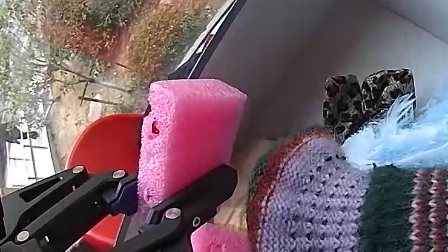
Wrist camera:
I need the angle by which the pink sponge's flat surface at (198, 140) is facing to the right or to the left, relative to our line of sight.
35 degrees right
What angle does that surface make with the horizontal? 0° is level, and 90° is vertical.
81 degrees
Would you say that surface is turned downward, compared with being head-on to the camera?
yes
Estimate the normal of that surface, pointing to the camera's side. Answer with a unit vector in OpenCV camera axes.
(0.58, 0.35, -0.73)
